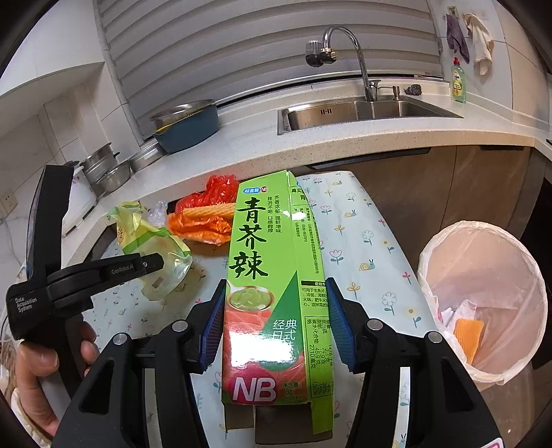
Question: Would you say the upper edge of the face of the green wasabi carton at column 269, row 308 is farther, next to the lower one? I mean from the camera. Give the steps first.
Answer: Normal (right, down, forward): x=-0.02, y=-0.65, z=-0.76
Result: yes

